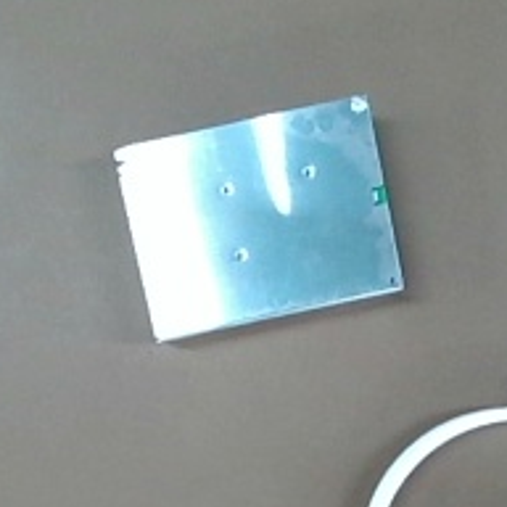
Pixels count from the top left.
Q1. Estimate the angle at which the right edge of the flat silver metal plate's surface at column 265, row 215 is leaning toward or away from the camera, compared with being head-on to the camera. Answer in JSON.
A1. {"direction": "toward", "degrees": 1}

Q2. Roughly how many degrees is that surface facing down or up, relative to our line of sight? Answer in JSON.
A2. {"direction": "up", "degrees": 7}

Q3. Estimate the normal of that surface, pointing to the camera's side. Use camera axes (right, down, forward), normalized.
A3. (-0.02, -0.09, -1.00)

